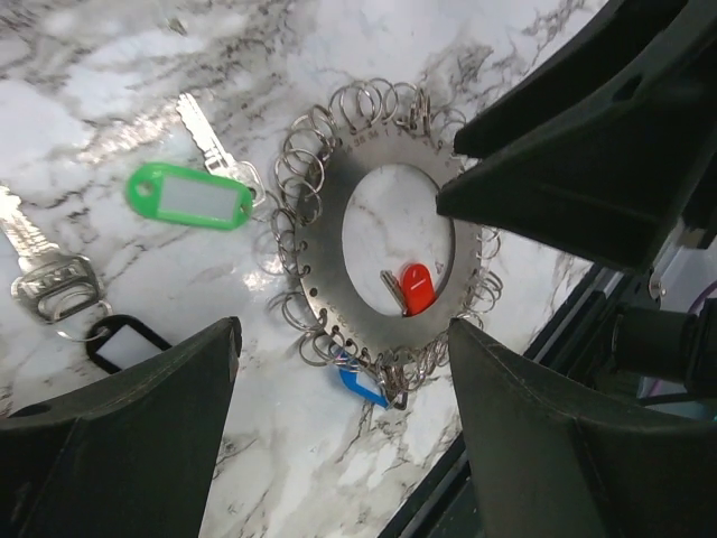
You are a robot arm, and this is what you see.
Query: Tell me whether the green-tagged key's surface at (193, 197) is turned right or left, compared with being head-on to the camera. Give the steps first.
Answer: Normal (right, down, forward): x=0.51, y=0.29, z=-0.81
Result: Right.
